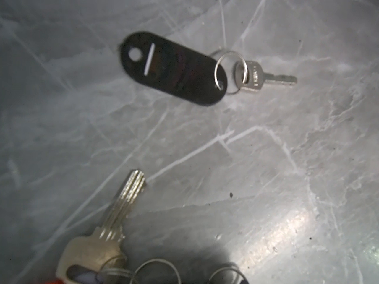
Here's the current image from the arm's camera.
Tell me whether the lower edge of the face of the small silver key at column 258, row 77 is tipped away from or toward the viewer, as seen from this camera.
Toward
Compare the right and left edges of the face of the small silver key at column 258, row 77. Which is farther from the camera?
Right
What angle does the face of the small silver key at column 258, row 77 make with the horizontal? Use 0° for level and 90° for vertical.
5°
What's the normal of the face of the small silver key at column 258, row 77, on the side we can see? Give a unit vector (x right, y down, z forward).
x=0.11, y=-0.22, z=-0.97
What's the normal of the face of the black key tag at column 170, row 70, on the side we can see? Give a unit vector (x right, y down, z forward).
x=0.02, y=-0.19, z=-0.98
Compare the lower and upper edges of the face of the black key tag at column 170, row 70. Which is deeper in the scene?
Upper
